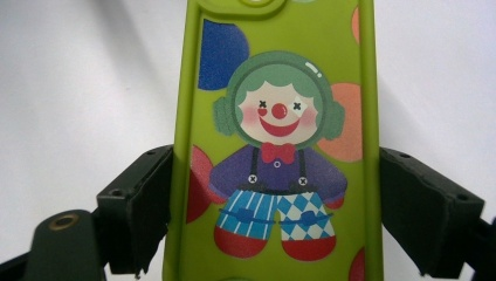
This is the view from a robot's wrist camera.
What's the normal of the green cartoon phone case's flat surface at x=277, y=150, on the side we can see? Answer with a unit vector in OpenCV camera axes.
x=-0.02, y=-0.16, z=-0.99
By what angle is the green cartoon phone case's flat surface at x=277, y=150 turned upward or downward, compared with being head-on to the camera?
up by 7°
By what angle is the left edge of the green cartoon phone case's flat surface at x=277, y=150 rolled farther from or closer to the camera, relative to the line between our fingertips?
farther by 1°
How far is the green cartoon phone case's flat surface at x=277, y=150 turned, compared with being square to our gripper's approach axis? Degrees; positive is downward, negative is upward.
-27
